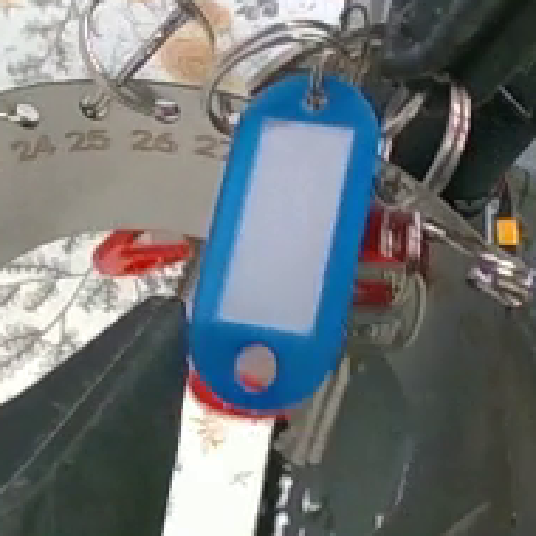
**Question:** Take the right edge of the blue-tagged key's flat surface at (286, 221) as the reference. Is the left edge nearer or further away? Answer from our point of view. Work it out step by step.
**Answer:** Normal (right, down, forward): x=-0.20, y=-0.22, z=-0.95
Result: Further away

